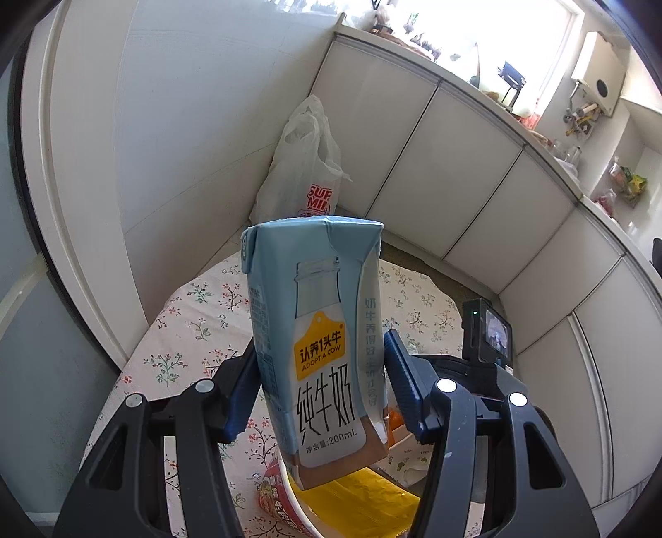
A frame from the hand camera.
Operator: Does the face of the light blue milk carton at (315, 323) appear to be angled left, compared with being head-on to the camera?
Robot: nope
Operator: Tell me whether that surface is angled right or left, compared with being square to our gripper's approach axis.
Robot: right
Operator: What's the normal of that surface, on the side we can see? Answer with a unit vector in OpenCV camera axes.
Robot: [0.50, 0.06, -0.86]
